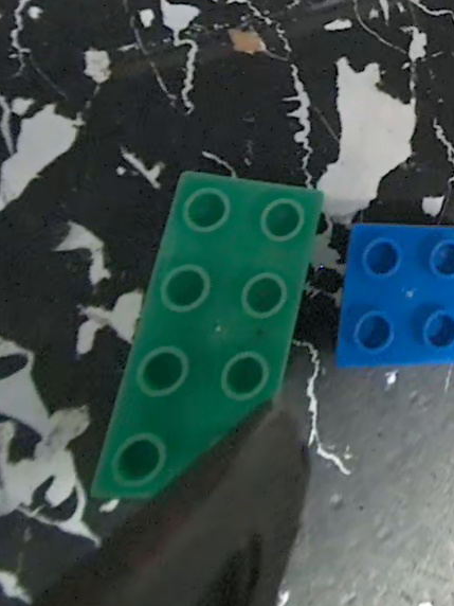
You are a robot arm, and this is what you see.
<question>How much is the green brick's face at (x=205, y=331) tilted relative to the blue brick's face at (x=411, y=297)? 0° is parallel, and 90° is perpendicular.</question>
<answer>0 degrees.</answer>
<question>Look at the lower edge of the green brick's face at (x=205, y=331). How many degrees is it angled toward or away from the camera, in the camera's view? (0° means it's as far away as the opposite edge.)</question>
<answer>Away by 3 degrees.</answer>
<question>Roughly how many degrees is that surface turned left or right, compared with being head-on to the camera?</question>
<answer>Left by 7 degrees.</answer>
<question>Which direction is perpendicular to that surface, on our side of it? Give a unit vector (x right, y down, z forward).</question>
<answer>x=-0.10, y=0.03, z=-0.99</answer>
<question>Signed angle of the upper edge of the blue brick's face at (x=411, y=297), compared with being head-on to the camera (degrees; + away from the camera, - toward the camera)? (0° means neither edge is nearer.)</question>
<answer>-2</answer>
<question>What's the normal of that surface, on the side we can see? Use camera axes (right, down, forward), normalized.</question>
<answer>x=-0.10, y=0.03, z=-0.99</answer>
